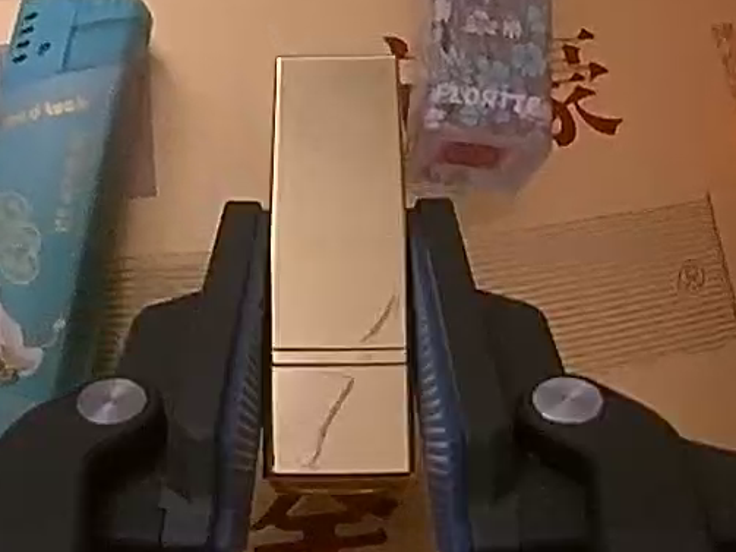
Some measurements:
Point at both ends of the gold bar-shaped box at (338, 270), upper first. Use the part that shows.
(339, 54) and (338, 485)
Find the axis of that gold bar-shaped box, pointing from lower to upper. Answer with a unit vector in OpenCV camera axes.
[-0.01, -0.97, 0.23]
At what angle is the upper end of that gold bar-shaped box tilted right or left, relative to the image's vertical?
0 deg
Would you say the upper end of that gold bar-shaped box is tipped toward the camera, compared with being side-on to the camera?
no
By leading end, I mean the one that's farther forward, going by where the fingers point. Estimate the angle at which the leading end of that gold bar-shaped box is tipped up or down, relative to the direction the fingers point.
43 deg up
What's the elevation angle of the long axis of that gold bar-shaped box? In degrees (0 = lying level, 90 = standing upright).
2 deg
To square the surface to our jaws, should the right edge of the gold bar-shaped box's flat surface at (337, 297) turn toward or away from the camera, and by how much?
turn it 2 deg toward the camera
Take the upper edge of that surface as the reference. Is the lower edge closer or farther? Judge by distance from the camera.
closer
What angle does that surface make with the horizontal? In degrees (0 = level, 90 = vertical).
4 deg
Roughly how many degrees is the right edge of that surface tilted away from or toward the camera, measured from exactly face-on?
2 deg away from the camera
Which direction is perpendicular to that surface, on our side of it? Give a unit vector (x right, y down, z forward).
[0.07, -0.23, -0.97]
